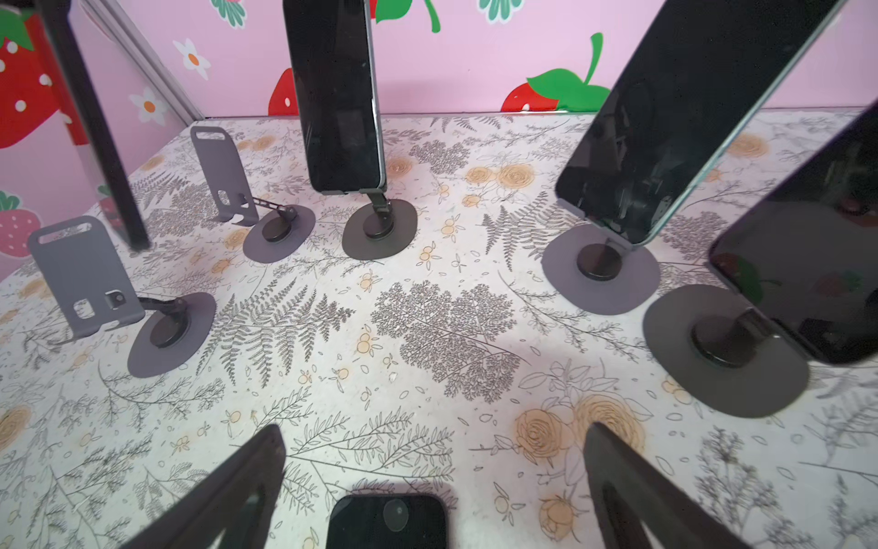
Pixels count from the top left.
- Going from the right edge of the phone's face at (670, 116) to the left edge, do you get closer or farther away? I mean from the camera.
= Farther away.
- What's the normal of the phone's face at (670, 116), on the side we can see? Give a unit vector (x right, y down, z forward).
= (-0.72, 0.00, -0.70)
